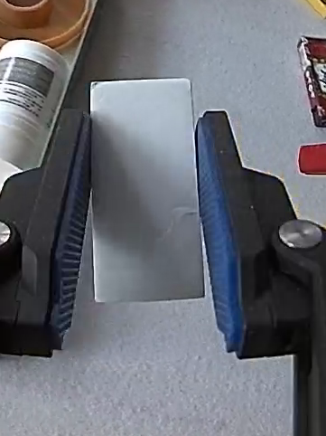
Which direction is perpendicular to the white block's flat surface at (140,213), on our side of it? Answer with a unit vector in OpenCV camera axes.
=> (-0.02, 0.13, -0.99)
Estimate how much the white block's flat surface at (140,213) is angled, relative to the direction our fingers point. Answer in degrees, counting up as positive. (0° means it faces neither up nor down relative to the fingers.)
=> 31
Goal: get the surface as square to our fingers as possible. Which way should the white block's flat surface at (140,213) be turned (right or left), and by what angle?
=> turn it 5 degrees right
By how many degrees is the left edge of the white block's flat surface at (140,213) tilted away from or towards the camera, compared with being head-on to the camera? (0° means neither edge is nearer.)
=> 3 degrees away from the camera
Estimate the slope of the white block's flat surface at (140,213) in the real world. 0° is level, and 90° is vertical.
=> 32 degrees
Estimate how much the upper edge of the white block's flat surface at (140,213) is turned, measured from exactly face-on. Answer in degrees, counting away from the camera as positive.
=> -7
